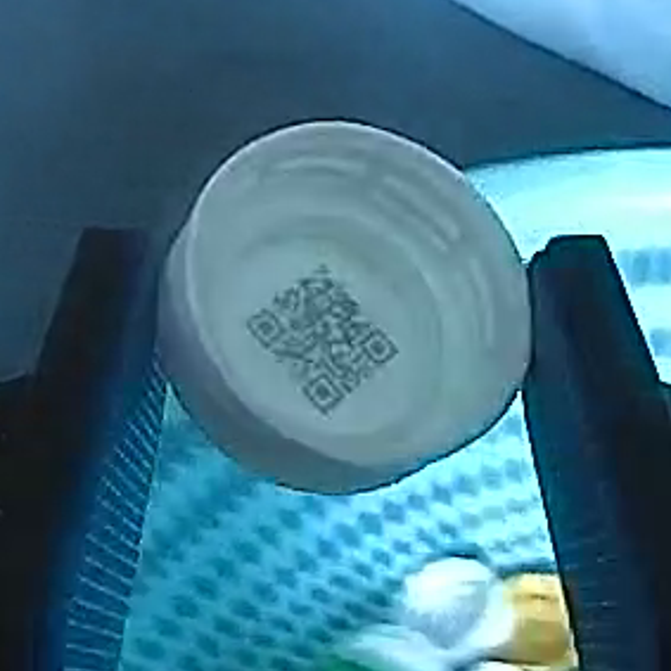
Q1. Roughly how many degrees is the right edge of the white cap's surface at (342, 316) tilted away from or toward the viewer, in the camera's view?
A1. Away from the viewer by 1 degree.

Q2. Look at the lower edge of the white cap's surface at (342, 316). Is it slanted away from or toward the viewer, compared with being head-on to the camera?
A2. Toward the viewer.

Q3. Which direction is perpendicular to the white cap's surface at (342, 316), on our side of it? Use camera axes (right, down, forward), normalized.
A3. [0.02, -0.26, -0.97]

